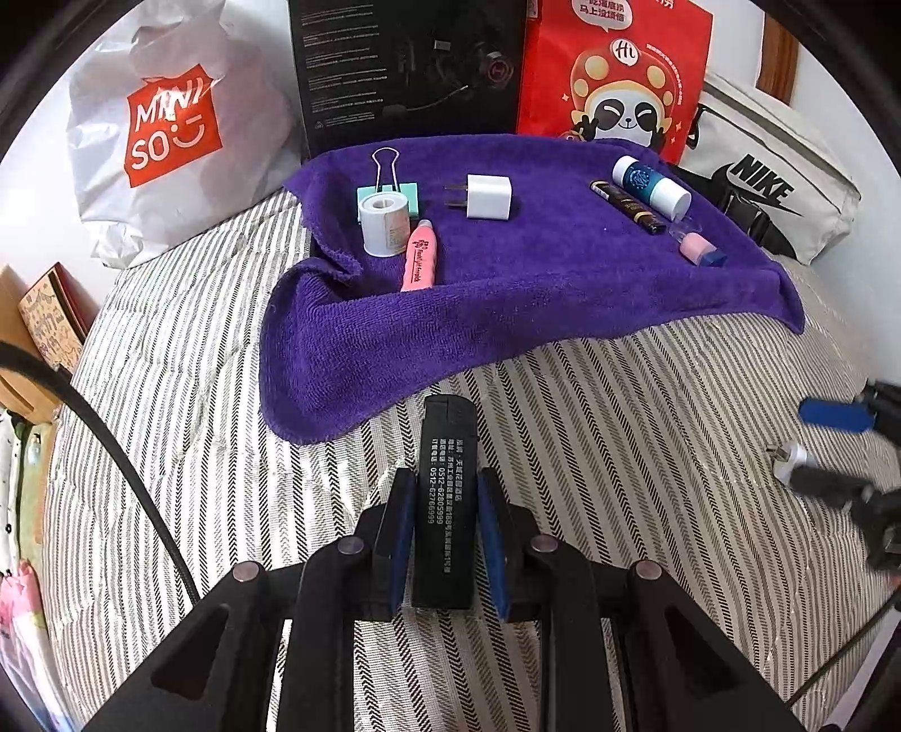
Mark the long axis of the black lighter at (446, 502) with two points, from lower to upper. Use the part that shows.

(440, 608) and (451, 395)

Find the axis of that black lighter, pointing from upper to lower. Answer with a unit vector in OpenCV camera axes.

(-0.04, 0.84, -0.55)

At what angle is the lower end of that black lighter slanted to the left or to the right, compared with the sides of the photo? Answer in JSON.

{"direction": "left", "degrees": 3}

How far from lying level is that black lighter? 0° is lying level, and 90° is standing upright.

2°

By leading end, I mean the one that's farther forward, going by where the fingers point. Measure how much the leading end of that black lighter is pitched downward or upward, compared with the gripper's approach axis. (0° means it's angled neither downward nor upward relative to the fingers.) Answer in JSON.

{"direction": "up", "degrees": 46}

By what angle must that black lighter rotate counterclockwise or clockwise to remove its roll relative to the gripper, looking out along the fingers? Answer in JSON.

{"turn": "CCW", "degrees": 4}

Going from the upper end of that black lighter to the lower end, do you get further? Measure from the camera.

no

